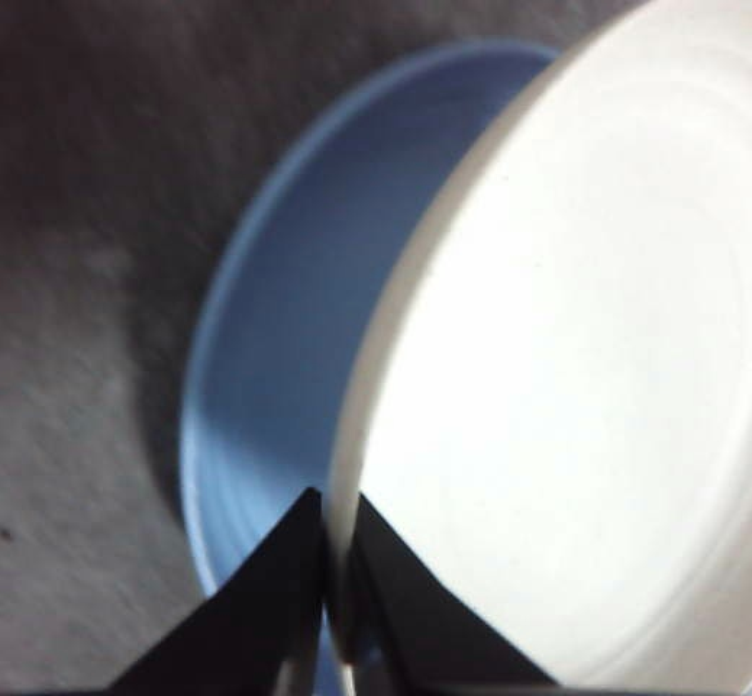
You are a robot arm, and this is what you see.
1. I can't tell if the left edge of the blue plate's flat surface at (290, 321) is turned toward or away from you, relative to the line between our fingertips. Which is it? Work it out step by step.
Normal (right, down, forward): [0.61, 0.19, -0.77]
Line between the fingertips: [1.00, -0.01, 0.06]
Result: Toward
